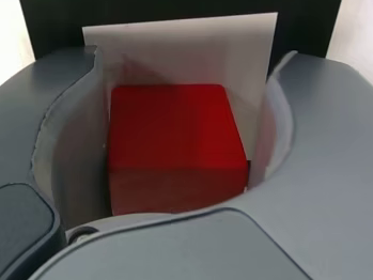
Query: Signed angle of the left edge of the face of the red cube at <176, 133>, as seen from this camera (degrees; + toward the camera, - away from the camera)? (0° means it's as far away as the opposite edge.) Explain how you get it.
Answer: Normal (right, down, forward): [0.05, -0.71, -0.70]
Result: 3
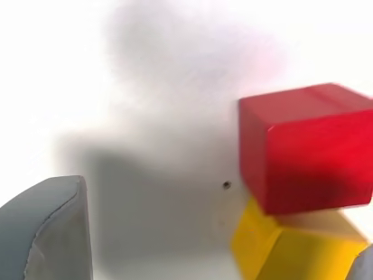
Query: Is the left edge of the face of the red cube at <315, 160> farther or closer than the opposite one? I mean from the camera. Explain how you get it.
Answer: Normal (right, down, forward): [0.13, 0.36, -0.92]
Result: Closer.
